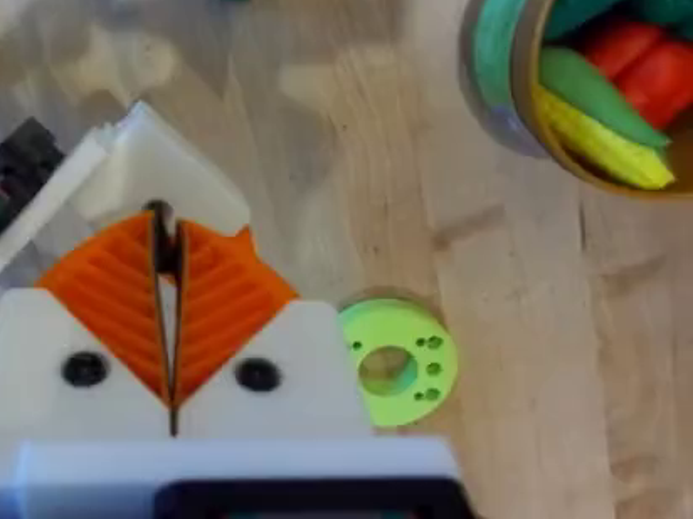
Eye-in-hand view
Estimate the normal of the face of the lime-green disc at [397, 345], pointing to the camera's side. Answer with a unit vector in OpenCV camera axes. [0.21, 0.38, -0.90]
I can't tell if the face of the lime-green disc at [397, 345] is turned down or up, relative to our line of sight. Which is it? Down.
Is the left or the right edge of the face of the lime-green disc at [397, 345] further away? Right.
